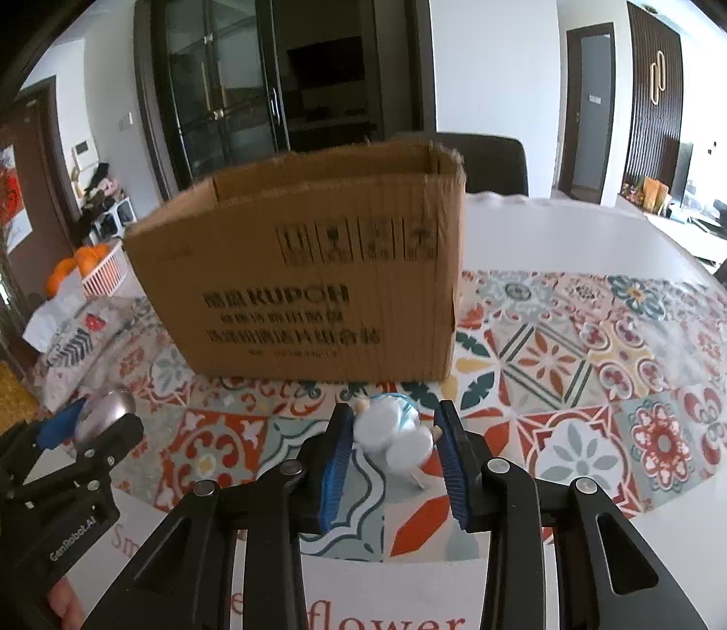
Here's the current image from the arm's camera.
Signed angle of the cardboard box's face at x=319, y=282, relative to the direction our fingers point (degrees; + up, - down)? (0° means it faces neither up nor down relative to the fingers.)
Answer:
-30
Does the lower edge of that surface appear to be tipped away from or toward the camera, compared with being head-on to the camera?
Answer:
Away
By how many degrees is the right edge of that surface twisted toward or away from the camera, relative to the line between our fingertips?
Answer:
3° toward
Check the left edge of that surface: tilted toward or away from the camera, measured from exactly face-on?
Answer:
Away
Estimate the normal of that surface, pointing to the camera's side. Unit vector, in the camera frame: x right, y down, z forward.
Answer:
x=-0.12, y=0.66, z=-0.74
